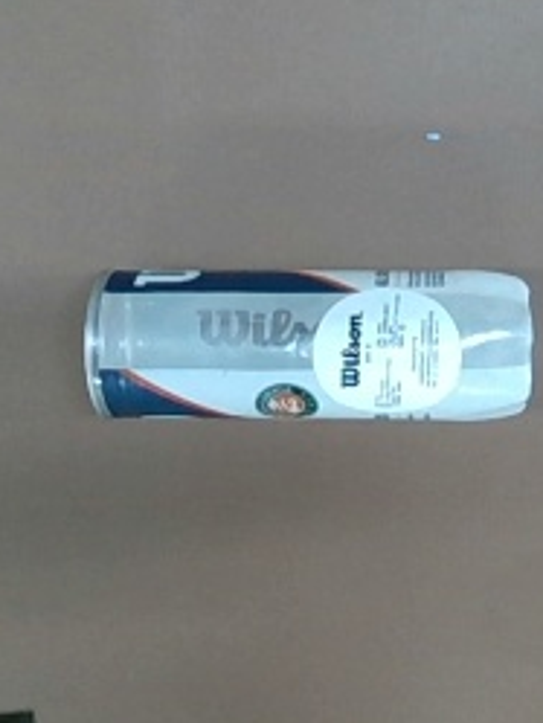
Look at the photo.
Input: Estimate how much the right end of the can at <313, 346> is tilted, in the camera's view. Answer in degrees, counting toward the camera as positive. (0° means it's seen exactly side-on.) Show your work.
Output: Ends: right <533, 345>; left <85, 346>
Axis, left to right (right, down, forward): [0.99, 0.00, -0.13]
Result: 5
